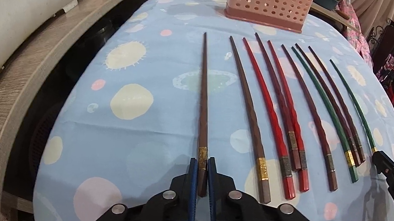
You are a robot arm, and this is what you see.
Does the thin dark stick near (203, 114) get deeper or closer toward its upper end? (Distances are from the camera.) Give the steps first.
Ends: upper (205, 32); lower (201, 196)
Axis, lower to upper (right, down, forward): [0.04, -0.81, 0.59]
Result: Deeper
